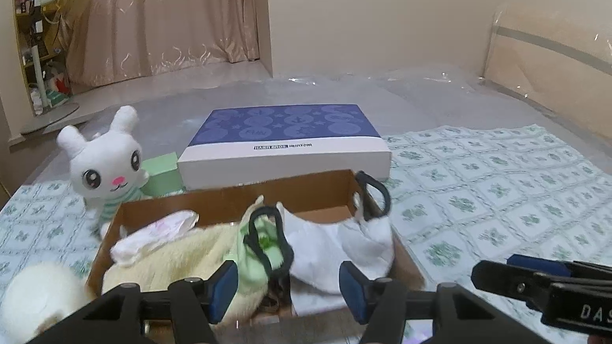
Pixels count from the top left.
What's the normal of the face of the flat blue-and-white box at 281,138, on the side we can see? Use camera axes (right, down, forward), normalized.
x=-0.02, y=-0.86, z=-0.50
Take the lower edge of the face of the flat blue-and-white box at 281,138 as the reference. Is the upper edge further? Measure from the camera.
yes
